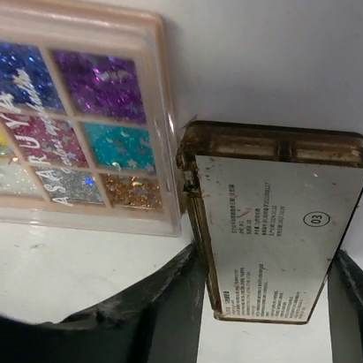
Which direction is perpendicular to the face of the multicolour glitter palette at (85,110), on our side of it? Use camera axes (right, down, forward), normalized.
[-0.19, 0.74, -0.64]
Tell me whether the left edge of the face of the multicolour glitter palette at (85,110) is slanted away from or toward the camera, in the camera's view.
away
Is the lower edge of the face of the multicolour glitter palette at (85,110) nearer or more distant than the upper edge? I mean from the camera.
more distant
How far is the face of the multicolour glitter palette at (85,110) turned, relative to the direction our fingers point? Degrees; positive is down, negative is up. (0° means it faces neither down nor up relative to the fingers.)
3
